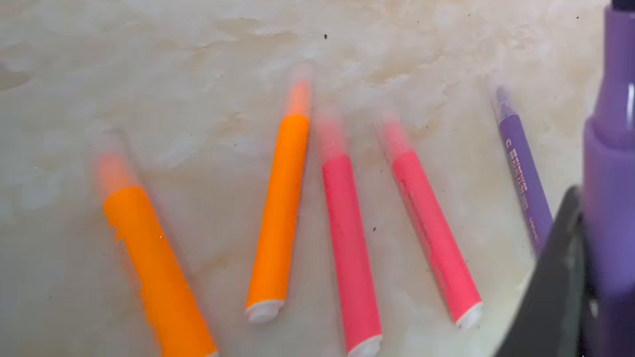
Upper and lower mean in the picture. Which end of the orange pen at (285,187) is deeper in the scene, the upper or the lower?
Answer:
Upper.
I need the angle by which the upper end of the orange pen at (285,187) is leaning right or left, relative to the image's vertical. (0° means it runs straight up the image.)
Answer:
Right by 9°.
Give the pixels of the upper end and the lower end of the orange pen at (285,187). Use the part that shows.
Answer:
(303,73) and (263,322)
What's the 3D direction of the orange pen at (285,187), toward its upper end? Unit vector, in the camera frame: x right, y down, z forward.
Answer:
[0.00, -0.88, 0.48]
